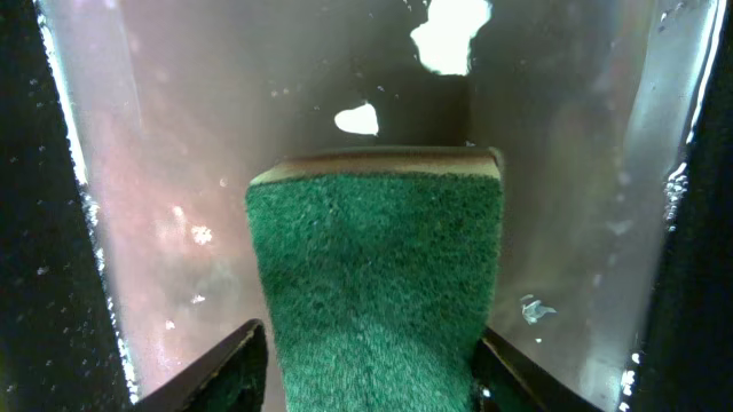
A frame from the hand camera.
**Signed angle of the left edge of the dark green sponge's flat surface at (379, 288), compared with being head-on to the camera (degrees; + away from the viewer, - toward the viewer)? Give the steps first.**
Normal (right, down, forward): [-0.11, 0.26, -0.96]
Result: 5

